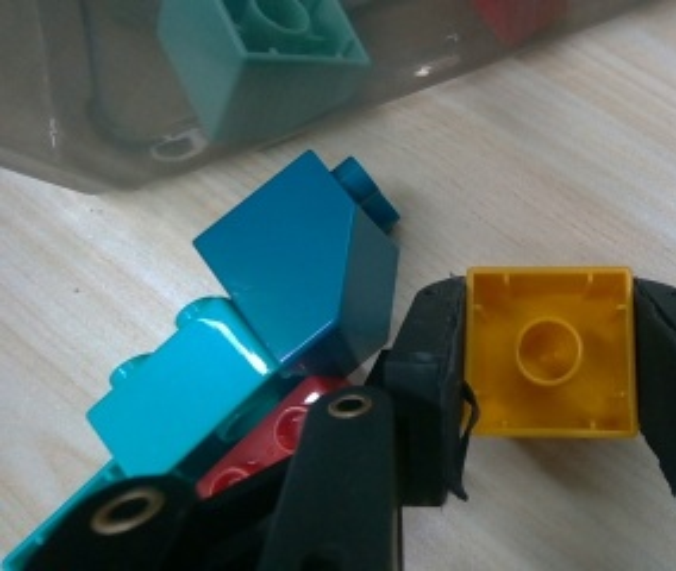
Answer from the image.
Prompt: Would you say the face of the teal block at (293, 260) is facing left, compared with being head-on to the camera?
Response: yep

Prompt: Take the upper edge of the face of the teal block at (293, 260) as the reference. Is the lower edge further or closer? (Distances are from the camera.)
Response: closer

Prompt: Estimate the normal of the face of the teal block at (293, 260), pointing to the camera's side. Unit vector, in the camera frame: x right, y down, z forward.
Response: [-0.34, -0.21, -0.92]

